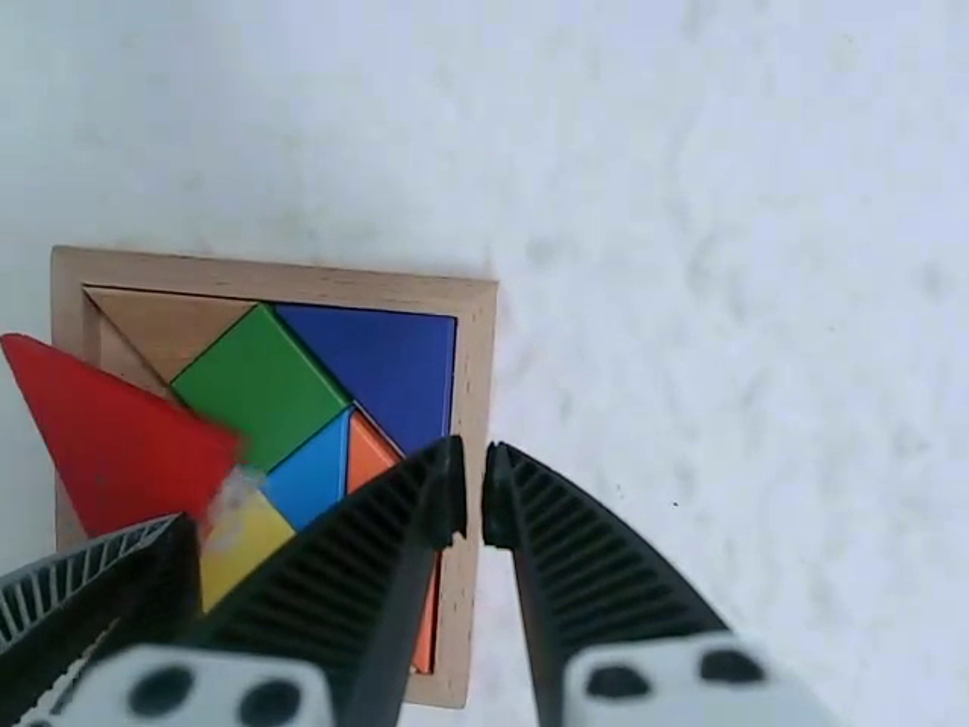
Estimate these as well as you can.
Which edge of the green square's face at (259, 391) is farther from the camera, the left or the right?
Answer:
Left.
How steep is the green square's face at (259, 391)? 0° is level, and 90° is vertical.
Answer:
1 degree.
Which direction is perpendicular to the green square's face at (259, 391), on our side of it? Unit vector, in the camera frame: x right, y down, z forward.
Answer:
(-0.10, 0.17, -0.98)
